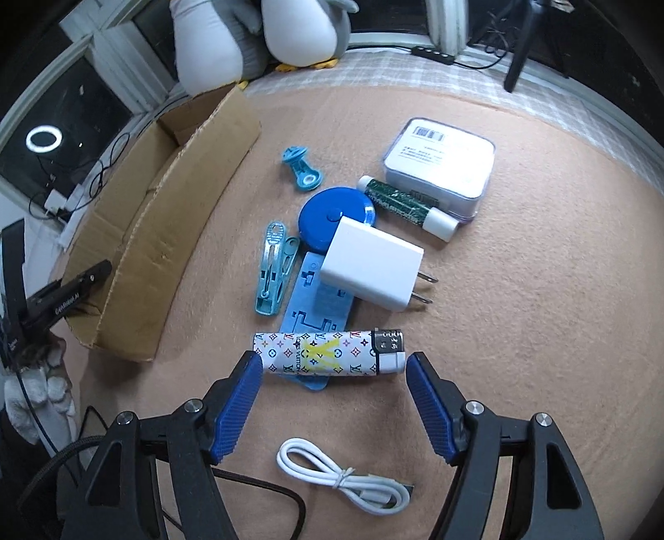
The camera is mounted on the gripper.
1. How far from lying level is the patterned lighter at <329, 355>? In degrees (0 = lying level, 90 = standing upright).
3 degrees
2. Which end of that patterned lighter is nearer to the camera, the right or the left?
right
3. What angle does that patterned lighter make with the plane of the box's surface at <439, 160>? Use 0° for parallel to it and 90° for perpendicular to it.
4 degrees
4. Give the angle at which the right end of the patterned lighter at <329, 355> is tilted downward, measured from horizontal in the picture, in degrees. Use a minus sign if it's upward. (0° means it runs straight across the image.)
-2
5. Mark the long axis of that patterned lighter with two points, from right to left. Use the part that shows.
<405, 350> and <253, 355>
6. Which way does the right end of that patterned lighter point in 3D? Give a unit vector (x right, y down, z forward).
(0.99, -0.09, -0.15)
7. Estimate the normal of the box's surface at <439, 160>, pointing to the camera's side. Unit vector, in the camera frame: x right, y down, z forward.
(-0.23, -0.38, -0.90)
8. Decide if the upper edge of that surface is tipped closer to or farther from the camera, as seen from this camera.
farther
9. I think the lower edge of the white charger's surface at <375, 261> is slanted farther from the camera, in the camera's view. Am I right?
no
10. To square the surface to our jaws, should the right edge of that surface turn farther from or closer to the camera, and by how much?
turn it 4 degrees closer to the camera
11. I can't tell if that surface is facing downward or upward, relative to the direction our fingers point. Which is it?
up
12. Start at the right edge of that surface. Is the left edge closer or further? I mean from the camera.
closer
